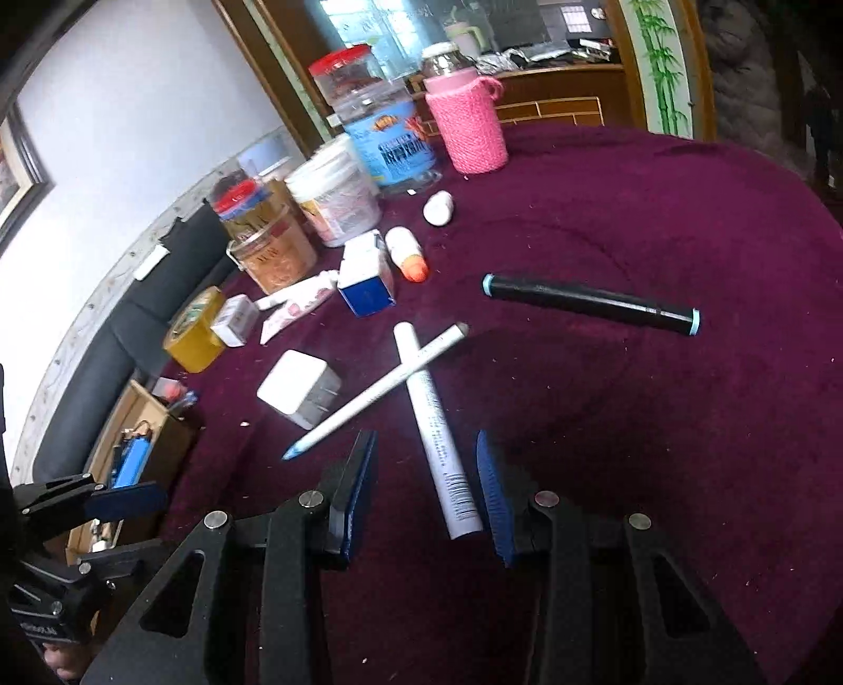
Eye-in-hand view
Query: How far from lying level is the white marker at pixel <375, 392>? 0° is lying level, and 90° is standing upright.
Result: 8 degrees.
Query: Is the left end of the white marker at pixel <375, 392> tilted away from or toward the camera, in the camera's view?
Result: Away from the camera.
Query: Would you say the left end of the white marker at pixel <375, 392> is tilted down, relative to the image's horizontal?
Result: Yes.
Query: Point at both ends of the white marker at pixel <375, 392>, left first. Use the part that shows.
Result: <283, 459> and <467, 325>
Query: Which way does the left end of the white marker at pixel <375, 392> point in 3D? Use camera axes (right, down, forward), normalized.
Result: x=-0.80, y=0.59, z=0.09
